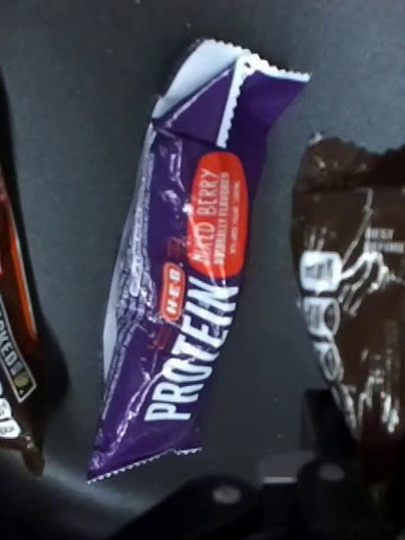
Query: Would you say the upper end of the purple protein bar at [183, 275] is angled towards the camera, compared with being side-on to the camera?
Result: Yes
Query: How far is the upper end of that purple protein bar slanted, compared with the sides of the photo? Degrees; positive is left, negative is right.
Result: -12
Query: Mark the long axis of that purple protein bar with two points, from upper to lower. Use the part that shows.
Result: [234, 44] and [135, 492]
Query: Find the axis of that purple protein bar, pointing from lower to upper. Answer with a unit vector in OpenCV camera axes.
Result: (0.21, -0.89, -0.40)
